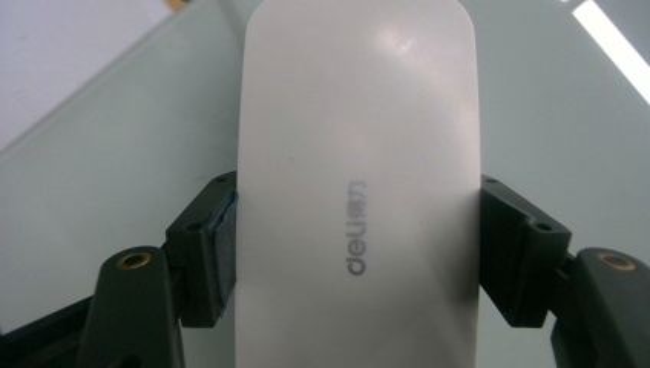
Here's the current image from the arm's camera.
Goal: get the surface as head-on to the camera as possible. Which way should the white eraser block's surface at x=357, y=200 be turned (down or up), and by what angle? Turn it down by 2°
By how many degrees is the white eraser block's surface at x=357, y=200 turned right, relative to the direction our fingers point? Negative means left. -1
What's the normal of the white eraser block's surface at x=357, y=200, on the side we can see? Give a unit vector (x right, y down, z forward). [-0.01, -0.08, -1.00]
